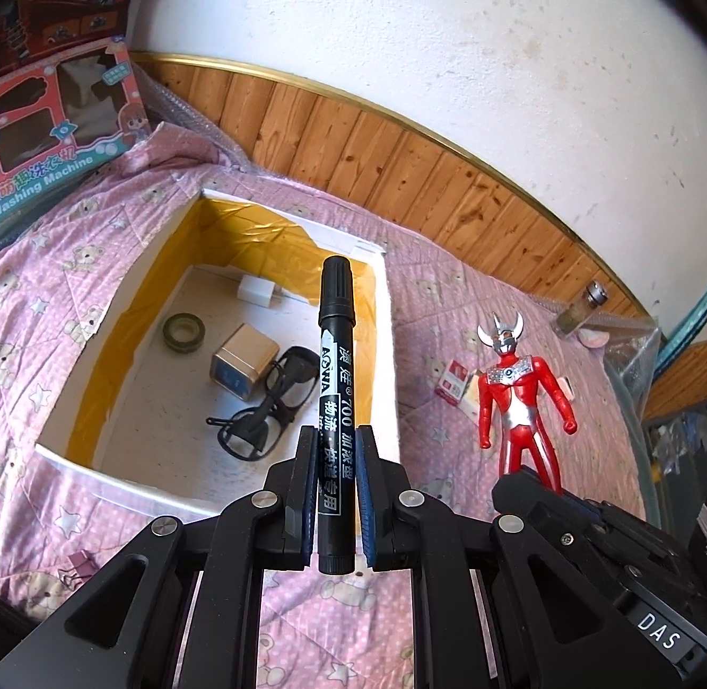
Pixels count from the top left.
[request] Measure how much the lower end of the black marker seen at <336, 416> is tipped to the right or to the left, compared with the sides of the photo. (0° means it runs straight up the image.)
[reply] 0 degrees
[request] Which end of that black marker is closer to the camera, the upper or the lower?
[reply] lower
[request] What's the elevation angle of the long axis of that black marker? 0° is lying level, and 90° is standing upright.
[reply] 12 degrees
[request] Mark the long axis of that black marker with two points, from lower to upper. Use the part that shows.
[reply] <336, 574> and <336, 256>
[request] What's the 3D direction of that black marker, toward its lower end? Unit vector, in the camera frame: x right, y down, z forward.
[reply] [0.02, 0.90, -0.44]
